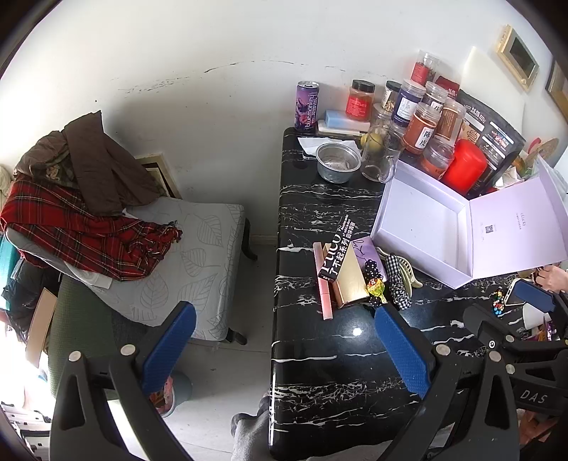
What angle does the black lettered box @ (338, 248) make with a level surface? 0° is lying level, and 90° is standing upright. 0 degrees
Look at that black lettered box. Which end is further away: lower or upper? upper
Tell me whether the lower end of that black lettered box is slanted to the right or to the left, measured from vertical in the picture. left
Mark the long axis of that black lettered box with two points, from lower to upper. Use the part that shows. (325, 280) and (351, 215)
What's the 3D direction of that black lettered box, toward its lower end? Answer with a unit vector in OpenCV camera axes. [-0.44, 0.76, -0.48]
